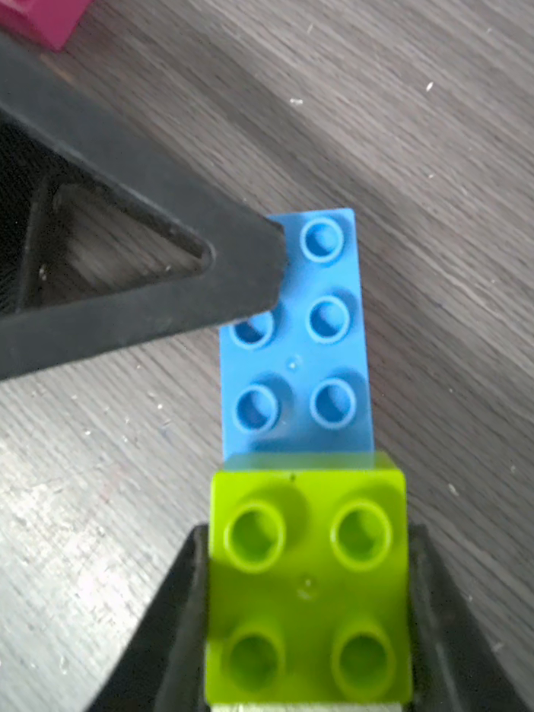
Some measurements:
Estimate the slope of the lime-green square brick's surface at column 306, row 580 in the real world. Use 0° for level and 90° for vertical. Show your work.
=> Normal (right, down, forward): (-0.16, -0.06, -0.98)
Up: (-0.15, -0.04, -0.99)
Result: 1 deg
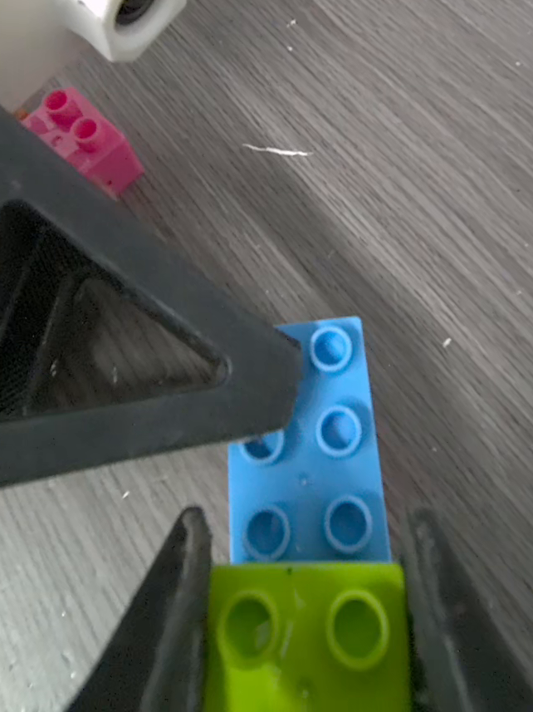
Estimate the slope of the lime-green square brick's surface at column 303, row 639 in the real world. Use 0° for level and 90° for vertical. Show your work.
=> Normal (right, down, forward): (-0.20, -0.16, -0.97)
Up: (-0.15, -0.24, -0.96)
Result: 5 deg
